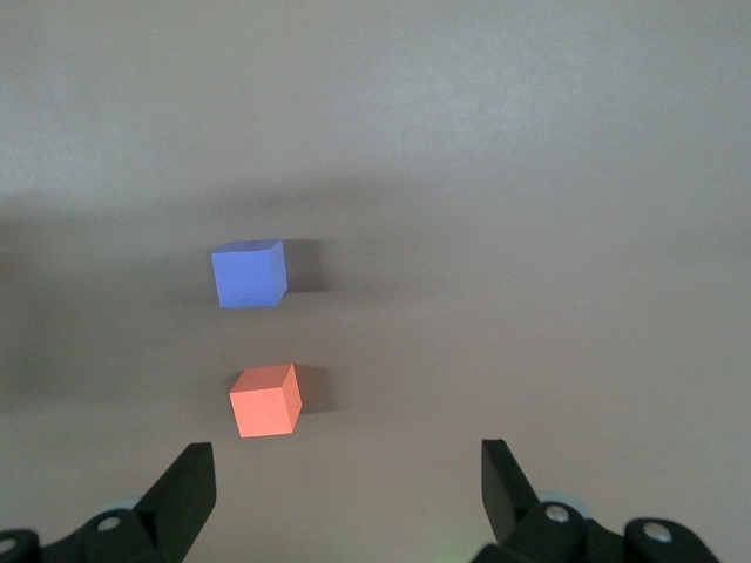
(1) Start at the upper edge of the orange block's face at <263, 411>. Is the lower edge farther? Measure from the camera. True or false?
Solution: true
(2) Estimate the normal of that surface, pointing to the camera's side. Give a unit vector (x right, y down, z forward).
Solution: x=-0.03, y=0.28, z=-0.96
